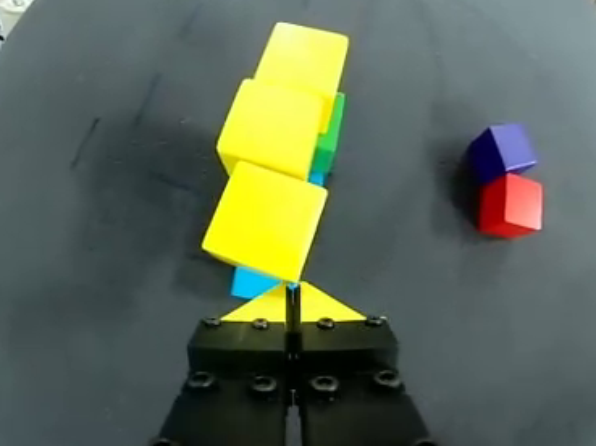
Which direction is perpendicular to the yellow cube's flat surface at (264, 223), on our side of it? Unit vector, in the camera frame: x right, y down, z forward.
x=0.05, y=-0.21, z=-0.98

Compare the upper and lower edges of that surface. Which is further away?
The upper edge.

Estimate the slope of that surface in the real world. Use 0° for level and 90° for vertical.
1°.

